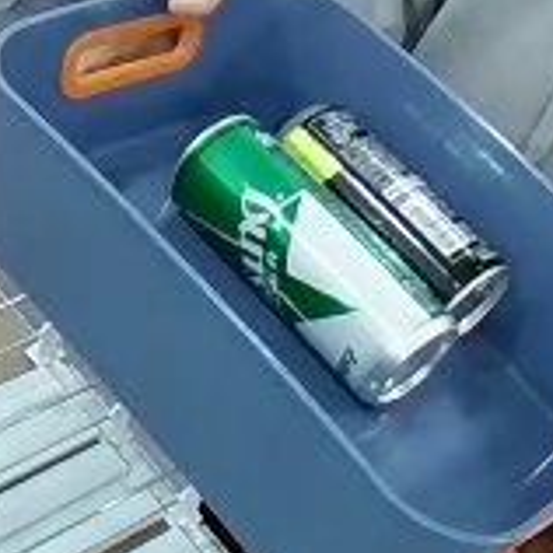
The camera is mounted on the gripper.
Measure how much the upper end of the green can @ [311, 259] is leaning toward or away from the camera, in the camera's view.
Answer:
Away by 17°
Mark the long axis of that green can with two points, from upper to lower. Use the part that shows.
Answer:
[193, 142] and [425, 379]
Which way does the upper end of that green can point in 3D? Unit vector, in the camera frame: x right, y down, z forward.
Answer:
(-0.66, -0.69, 0.29)
